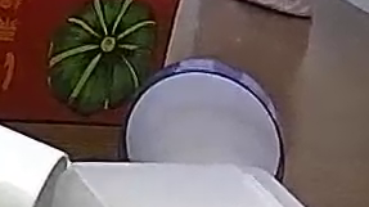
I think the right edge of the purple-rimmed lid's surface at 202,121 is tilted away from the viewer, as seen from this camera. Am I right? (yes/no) no
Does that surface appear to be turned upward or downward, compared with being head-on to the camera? down
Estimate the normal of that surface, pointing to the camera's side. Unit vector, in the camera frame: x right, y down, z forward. x=-0.25, y=0.37, z=-0.89
